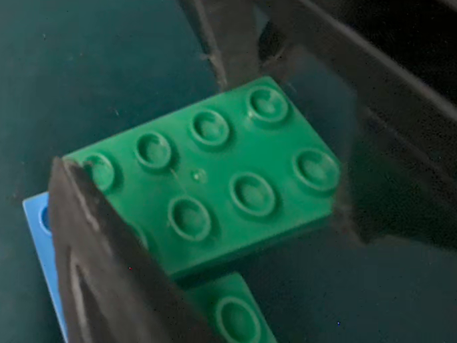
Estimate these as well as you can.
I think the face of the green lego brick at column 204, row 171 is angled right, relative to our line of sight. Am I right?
yes

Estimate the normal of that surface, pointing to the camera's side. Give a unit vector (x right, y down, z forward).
(0.34, -0.23, -0.91)

